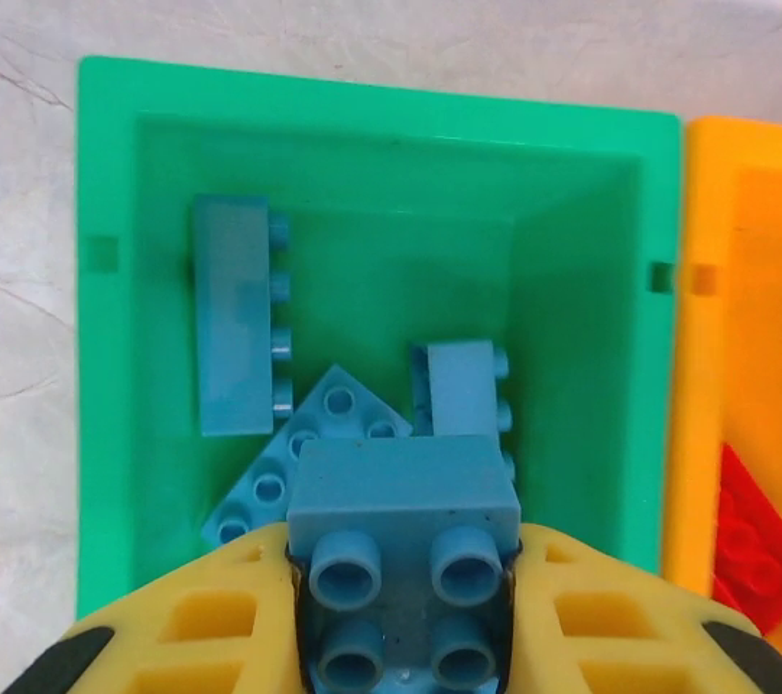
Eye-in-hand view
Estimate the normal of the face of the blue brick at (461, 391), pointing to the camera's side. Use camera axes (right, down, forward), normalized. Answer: x=0.11, y=0.02, z=-0.99
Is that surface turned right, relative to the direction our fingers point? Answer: Yes.
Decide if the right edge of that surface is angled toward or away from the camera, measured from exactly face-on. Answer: Away.
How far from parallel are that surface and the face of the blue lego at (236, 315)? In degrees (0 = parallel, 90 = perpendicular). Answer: 4 degrees.
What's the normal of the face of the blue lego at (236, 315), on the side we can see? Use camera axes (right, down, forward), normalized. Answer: x=0.18, y=0.04, z=-0.98
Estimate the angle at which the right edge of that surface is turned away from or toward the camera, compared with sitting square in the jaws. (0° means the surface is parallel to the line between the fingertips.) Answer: Away by 11 degrees.
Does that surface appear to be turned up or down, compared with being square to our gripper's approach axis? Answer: Up.
